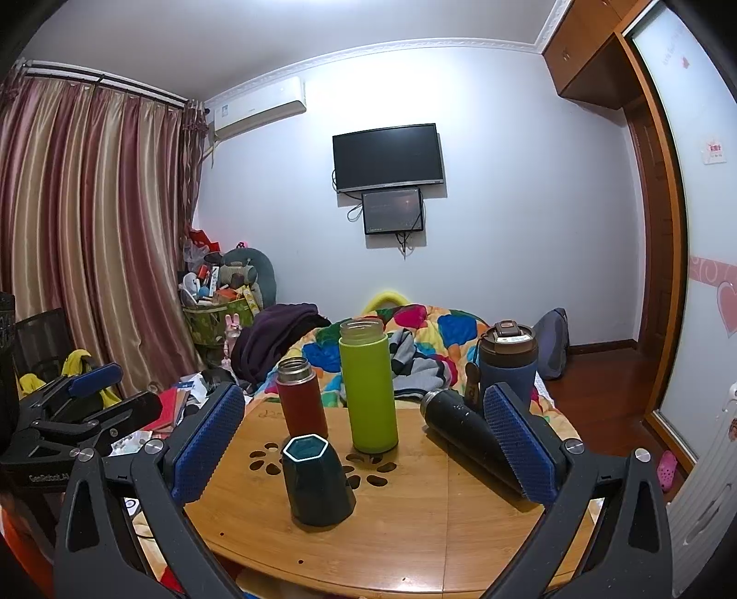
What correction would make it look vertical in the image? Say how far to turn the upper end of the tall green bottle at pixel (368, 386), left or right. turn it right by 7°
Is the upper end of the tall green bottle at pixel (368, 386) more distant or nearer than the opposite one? nearer
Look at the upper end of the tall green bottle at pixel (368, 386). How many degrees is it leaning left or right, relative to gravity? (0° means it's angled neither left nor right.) 0°
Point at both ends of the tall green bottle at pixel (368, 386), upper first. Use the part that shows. (359, 318) and (376, 453)
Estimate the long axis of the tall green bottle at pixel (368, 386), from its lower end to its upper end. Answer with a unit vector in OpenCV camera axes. x=-0.11, y=-0.98, z=-0.14
